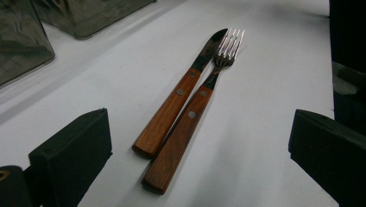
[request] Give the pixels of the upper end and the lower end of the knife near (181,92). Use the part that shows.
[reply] (224,27) and (139,155)
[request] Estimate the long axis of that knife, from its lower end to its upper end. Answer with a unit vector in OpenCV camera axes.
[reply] x=0.39, y=-0.65, z=0.65
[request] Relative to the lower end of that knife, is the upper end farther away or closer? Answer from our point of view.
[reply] farther away
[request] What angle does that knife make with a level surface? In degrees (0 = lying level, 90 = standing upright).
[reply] 2°
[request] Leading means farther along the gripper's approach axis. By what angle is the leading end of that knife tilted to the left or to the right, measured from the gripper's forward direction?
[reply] to the right by 26°
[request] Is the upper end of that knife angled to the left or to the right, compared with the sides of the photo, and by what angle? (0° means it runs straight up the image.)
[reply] to the right by 33°
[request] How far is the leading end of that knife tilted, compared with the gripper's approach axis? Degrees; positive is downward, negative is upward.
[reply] -27
